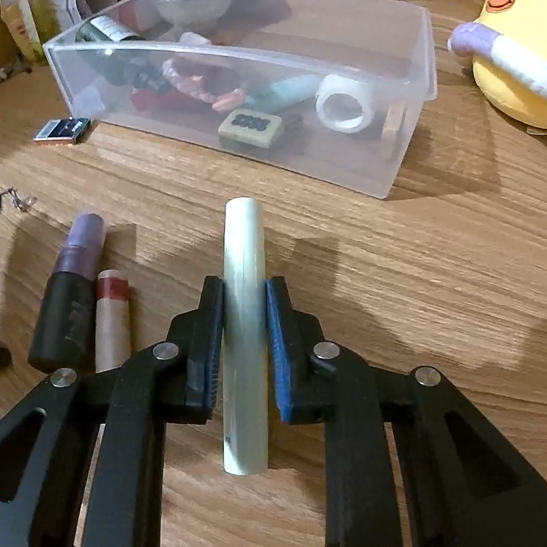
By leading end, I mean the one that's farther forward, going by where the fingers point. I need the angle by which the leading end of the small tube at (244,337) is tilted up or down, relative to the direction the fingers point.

up by 51°

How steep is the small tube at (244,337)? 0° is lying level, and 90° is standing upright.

15°

